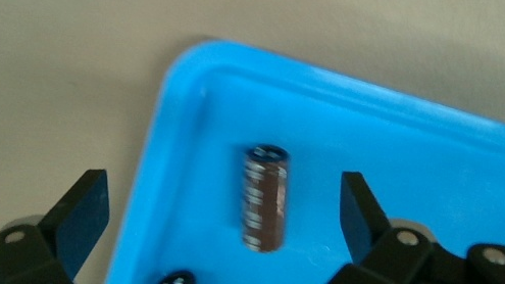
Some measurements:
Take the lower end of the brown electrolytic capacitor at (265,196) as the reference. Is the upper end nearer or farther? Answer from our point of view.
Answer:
Nearer
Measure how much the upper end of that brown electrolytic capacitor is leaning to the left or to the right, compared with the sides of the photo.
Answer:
Right by 2°
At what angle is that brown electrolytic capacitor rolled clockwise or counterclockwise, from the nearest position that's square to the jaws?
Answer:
CW by 3°
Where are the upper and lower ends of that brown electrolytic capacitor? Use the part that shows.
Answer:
(267,144) and (264,252)
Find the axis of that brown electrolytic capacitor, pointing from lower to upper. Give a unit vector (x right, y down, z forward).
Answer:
(0.03, -0.95, -0.31)
